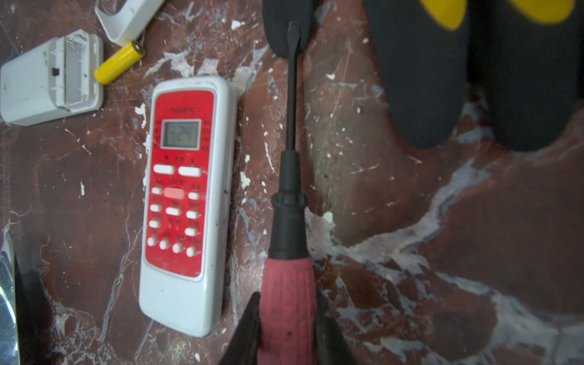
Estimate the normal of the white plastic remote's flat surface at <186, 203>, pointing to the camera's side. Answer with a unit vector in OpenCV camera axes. (-0.30, -0.02, -0.95)
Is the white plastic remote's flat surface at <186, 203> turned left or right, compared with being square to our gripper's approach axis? left
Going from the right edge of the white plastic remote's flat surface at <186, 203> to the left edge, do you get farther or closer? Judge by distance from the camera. farther
